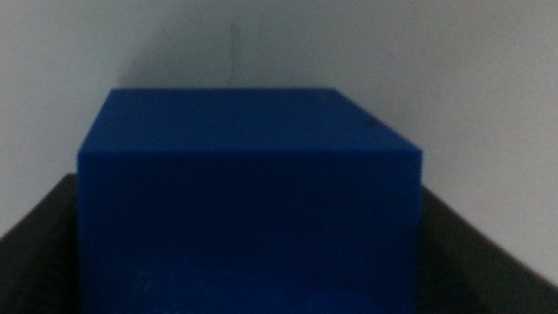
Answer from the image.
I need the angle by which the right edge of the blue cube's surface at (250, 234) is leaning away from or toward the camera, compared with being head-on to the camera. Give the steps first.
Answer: Normal (right, down, forward): [0.14, 0.26, -0.96]
Result: Away from the camera by 6°
